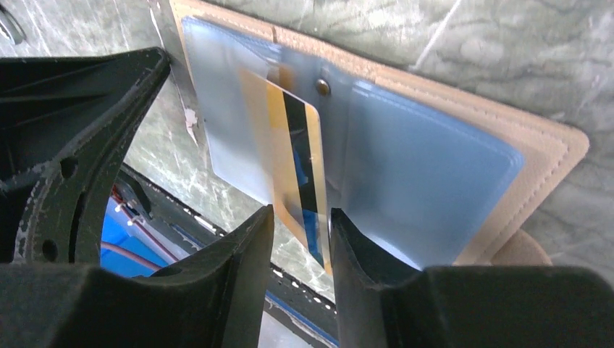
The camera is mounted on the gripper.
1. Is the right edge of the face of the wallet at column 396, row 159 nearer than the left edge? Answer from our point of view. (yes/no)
Yes.
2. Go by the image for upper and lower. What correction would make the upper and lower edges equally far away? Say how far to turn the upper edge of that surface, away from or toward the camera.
Turn it 32 deg away from the camera.
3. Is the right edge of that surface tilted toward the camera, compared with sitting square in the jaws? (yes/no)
Yes.
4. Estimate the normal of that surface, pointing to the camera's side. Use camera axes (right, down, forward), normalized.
[-0.58, 0.53, -0.62]
